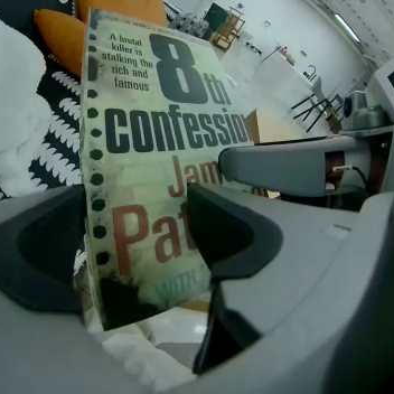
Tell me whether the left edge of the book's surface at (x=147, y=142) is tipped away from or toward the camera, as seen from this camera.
Toward

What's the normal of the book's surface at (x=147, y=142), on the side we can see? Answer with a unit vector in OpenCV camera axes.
x=0.65, y=-0.03, z=-0.76

